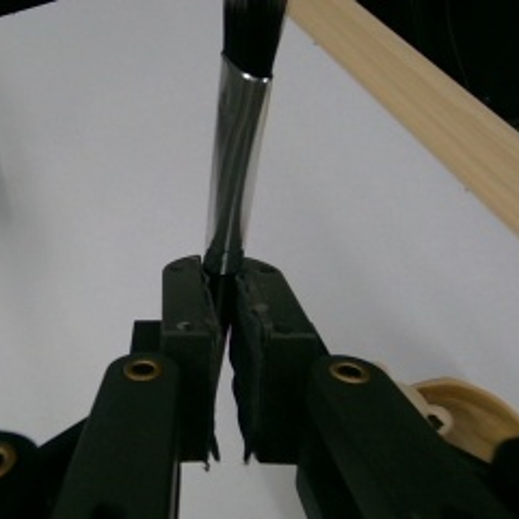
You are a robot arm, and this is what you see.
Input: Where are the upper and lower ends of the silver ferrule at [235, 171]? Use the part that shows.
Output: [249, 59] and [222, 274]
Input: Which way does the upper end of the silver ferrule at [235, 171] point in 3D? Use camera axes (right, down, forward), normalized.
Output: [0.14, -0.79, -0.60]
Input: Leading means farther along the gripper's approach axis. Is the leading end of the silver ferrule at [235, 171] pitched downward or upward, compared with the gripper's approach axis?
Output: downward
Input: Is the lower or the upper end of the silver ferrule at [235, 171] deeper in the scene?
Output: the lower end
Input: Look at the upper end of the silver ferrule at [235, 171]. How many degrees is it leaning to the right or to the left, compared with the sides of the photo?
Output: 7° to the right
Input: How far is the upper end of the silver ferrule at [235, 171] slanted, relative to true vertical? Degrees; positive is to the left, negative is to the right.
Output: -5
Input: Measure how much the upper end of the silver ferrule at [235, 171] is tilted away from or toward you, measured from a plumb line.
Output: 21° away from me
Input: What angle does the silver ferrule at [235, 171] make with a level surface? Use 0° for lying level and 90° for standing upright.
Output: 68°
